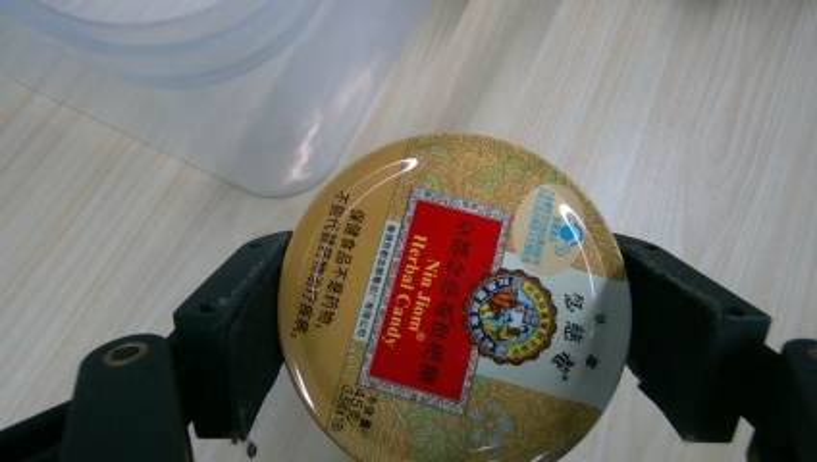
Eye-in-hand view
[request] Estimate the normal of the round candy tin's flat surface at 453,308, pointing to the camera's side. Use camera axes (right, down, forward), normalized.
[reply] x=-0.01, y=-0.12, z=-0.99
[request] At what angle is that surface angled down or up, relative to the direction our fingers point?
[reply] Up by 25°
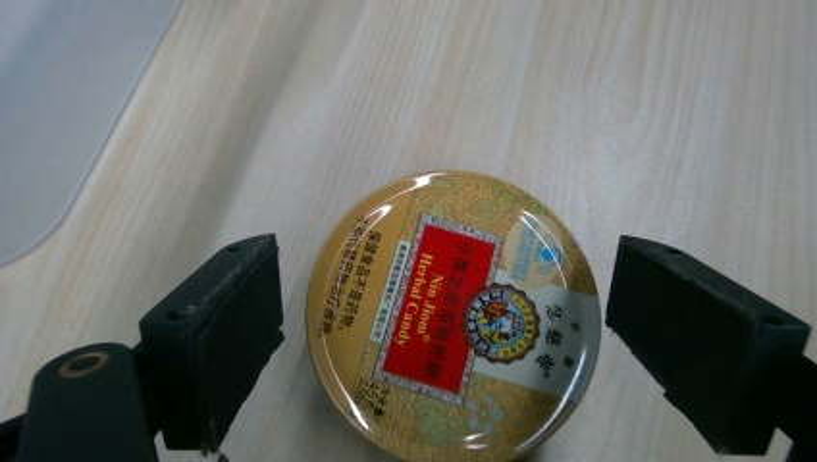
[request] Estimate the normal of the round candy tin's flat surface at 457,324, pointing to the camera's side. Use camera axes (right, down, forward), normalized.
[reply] x=0.02, y=-0.25, z=-0.97
